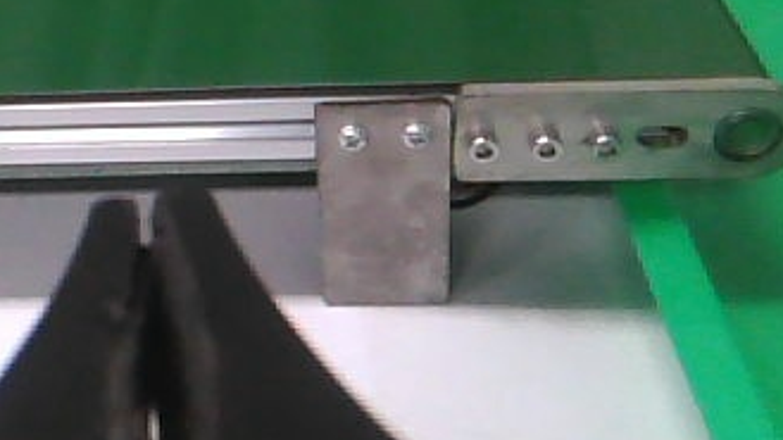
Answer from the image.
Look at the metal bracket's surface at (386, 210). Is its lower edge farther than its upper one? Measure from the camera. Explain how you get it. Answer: Normal (right, down, forward): [0.07, 0.68, -0.73]
Result: Yes.
